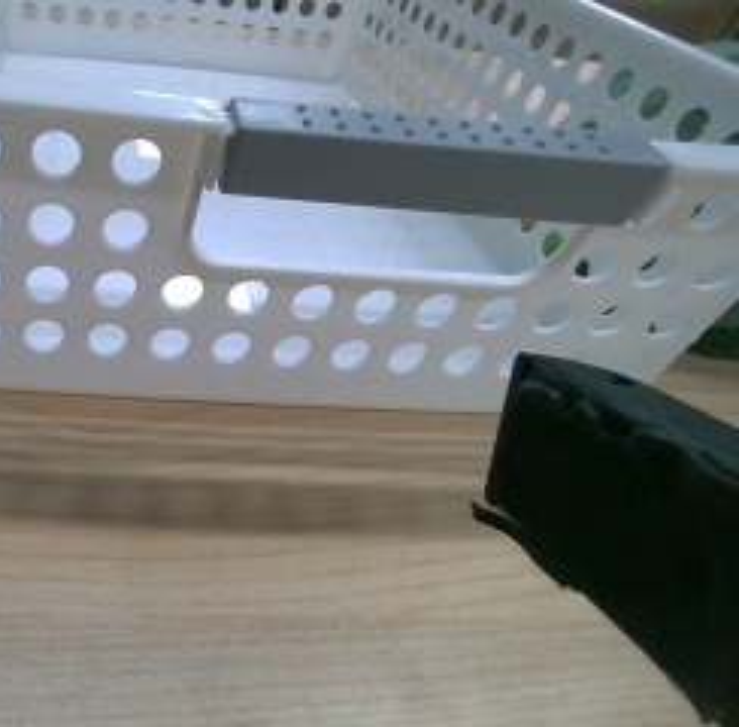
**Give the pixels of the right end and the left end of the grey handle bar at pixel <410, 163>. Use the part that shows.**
<659, 189> and <212, 142>

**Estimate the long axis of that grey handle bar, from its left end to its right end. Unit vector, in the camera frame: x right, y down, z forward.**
x=0.88, y=0.07, z=0.46

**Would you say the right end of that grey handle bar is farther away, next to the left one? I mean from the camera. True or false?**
True.

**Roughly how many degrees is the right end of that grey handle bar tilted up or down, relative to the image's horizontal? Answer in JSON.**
{"direction": "down", "degrees": 6}

